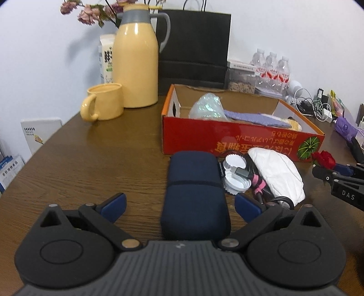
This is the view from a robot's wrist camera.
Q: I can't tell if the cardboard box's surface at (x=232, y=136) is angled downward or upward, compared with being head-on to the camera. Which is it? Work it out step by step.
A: Normal (right, down, forward): [-0.02, 0.60, -0.80]
Result: Downward.
